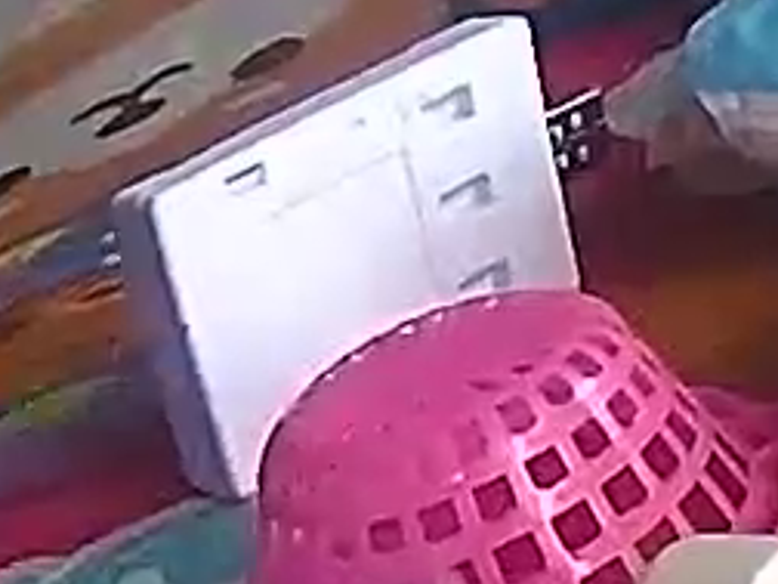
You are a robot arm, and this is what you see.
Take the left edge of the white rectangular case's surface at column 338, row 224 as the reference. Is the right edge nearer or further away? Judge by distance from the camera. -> further away
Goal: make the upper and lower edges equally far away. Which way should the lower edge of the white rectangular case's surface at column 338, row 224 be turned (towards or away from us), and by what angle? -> turn it towards us by 3 degrees
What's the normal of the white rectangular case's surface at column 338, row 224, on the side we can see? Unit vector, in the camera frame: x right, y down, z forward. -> x=0.58, y=0.06, z=-0.81
